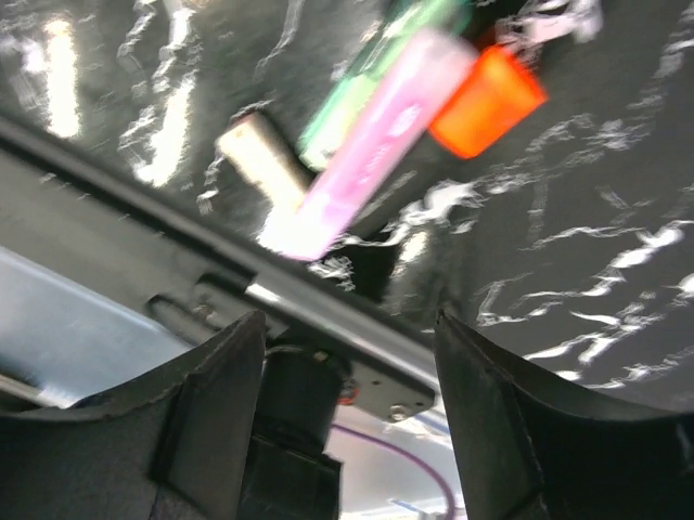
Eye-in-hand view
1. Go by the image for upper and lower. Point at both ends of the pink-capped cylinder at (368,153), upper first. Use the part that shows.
(453,30) and (293,261)
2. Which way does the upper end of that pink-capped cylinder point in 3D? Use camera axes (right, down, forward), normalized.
(0.47, -0.55, -0.69)
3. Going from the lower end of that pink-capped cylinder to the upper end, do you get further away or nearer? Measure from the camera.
nearer
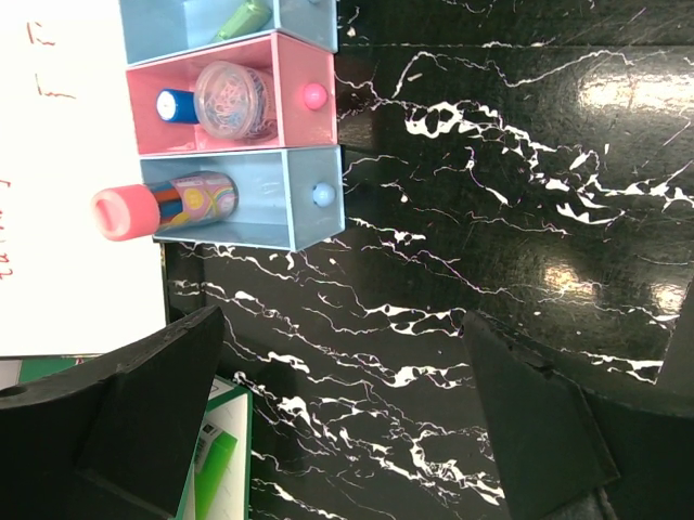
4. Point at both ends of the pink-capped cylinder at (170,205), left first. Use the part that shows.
(94,218) and (237,193)
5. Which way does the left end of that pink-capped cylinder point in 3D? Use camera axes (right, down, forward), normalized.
(-0.49, 0.25, -0.84)
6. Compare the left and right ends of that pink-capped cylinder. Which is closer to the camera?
the left end
